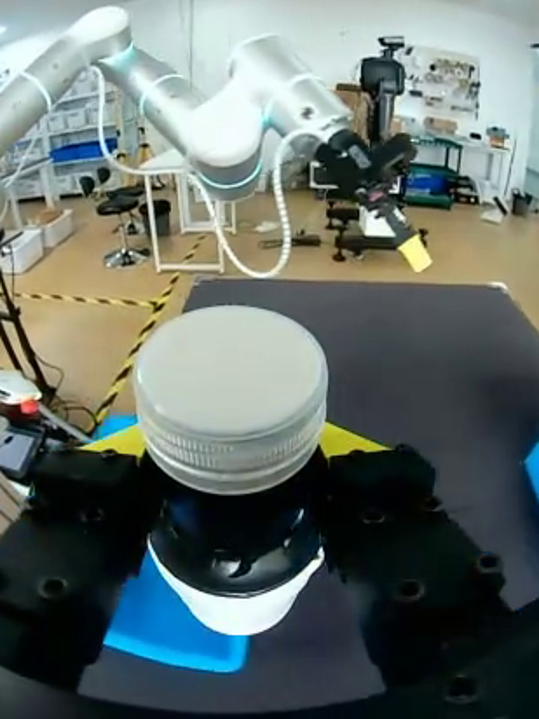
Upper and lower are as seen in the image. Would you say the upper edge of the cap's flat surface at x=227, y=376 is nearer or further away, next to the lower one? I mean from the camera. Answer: Further away.
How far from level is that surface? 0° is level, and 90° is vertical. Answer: 6°.
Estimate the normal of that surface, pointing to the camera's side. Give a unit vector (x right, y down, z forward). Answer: [0.05, -0.68, -0.73]
